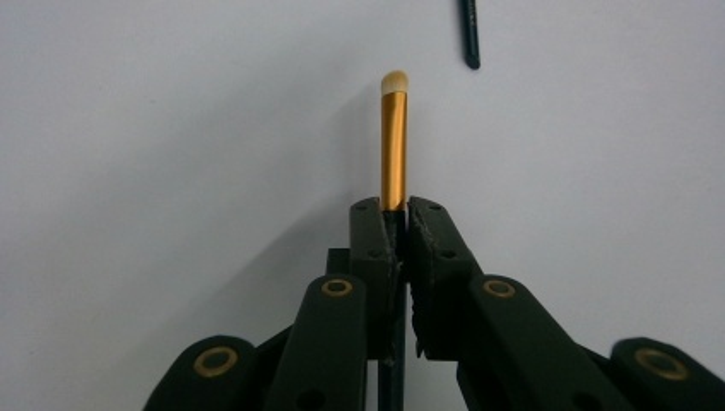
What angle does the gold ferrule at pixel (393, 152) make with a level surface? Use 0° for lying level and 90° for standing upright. 17 degrees
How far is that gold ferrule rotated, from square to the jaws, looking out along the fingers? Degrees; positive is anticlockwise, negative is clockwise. 0
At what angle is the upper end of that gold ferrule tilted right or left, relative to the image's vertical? 0 degrees
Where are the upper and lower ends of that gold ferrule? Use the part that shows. (394, 93) and (393, 209)
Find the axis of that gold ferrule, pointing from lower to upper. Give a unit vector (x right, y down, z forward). x=0.00, y=-0.99, z=-0.12
